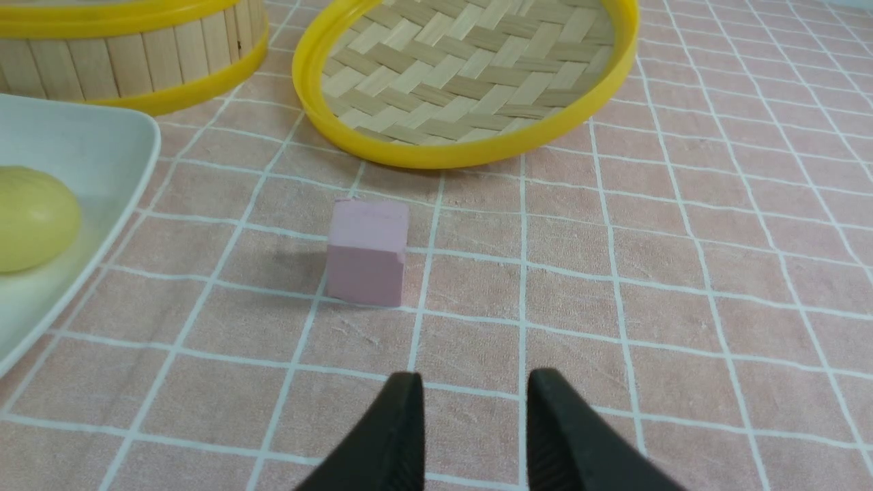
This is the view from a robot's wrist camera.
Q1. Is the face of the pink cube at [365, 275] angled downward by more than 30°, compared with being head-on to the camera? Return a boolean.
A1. True

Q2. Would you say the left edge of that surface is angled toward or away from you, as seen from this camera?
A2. Away.

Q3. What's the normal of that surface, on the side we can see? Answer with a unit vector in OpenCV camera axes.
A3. x=-0.10, y=0.67, z=-0.74

